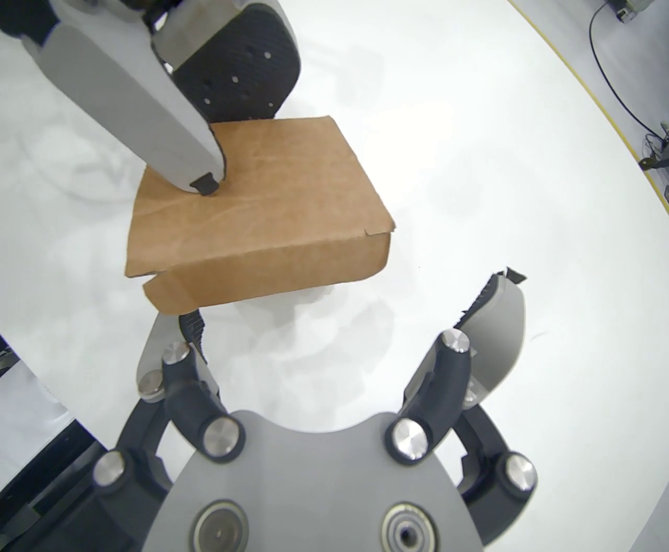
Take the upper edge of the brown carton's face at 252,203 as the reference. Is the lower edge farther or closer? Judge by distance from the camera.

closer

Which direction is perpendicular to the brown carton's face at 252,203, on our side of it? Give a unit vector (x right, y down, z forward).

[0.06, -0.48, -0.88]

